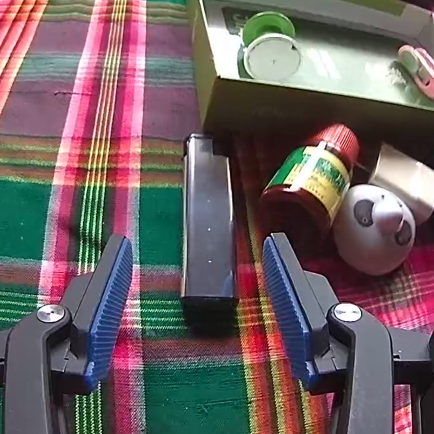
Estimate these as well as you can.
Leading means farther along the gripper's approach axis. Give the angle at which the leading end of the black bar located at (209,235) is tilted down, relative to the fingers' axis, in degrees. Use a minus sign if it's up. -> -39
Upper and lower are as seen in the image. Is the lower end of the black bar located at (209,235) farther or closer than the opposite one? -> Closer
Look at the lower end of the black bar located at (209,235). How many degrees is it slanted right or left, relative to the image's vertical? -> 0°
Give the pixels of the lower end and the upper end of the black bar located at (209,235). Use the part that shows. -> (209,336) and (208,134)
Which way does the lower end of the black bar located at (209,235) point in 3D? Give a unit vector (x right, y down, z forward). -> (0.02, 0.90, -0.43)
